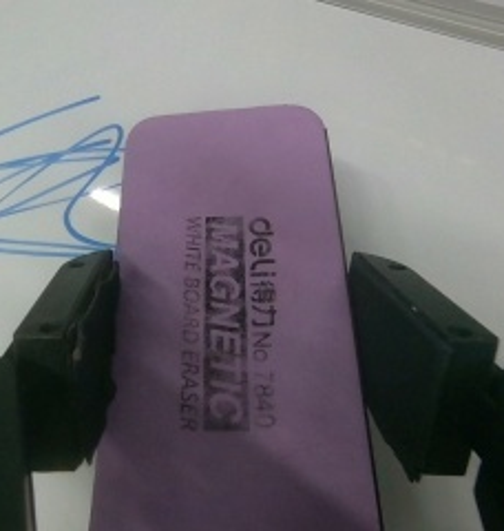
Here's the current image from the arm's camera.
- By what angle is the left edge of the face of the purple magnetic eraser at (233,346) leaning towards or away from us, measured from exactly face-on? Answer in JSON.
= {"direction": "away", "degrees": 2}
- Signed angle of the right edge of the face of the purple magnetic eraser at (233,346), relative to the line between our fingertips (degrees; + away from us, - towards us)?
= -8
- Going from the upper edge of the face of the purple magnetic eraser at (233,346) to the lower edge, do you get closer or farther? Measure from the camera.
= closer
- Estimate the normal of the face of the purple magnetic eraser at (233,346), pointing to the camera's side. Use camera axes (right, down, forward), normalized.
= [0.00, -0.39, -0.92]
